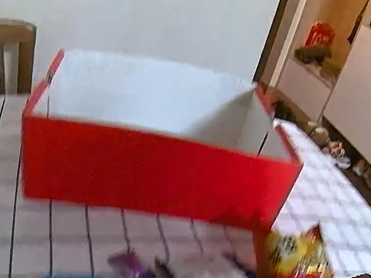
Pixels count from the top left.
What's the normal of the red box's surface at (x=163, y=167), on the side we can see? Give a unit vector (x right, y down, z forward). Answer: [0.04, 0.57, -0.82]
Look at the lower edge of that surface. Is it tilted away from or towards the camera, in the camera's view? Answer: away
